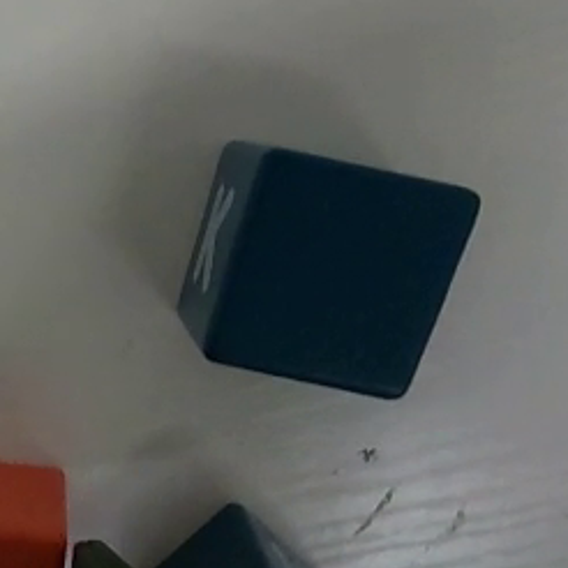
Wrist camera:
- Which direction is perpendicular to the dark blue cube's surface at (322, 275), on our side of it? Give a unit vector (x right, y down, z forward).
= x=0.21, y=0.16, z=-0.96
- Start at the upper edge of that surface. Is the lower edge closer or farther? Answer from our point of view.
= farther
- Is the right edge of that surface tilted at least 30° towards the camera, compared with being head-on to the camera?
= no
